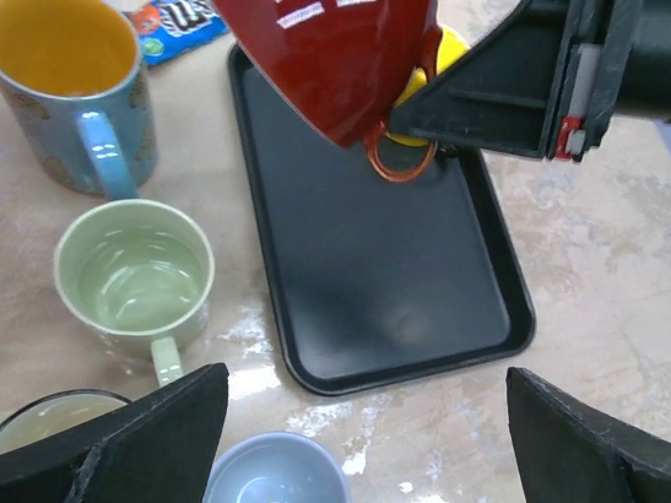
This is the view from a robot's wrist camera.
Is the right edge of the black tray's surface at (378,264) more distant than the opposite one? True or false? True
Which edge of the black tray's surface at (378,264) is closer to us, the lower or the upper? The lower edge
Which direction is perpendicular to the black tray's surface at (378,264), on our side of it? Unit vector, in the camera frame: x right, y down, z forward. x=0.24, y=-0.39, z=-0.89
